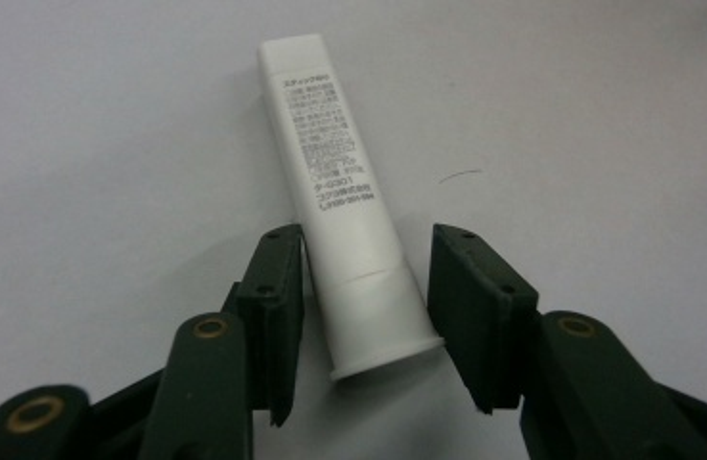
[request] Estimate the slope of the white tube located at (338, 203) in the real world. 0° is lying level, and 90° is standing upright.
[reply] 3 degrees.
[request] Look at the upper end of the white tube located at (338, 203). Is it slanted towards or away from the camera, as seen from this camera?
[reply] Away.
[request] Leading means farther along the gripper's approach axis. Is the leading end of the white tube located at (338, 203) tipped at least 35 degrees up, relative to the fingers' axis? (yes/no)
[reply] Yes.
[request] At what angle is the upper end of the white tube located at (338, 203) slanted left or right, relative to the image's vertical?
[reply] Left by 18 degrees.
